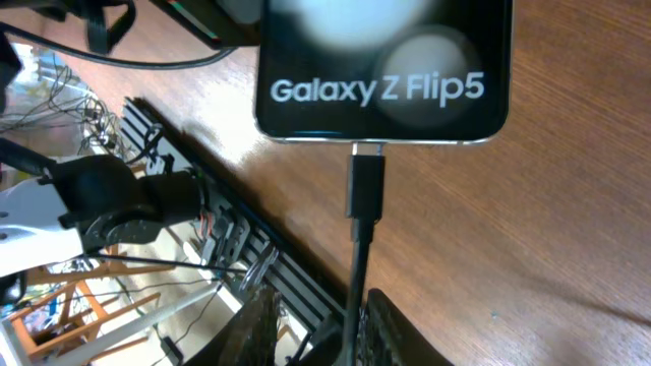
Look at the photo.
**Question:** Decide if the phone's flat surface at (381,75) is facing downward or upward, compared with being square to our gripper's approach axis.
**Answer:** up

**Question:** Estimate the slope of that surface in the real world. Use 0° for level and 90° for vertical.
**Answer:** 22 degrees

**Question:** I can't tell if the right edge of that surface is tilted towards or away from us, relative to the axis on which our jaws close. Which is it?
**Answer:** towards

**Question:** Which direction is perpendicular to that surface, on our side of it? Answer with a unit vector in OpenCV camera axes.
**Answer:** [-0.24, -0.06, -0.97]

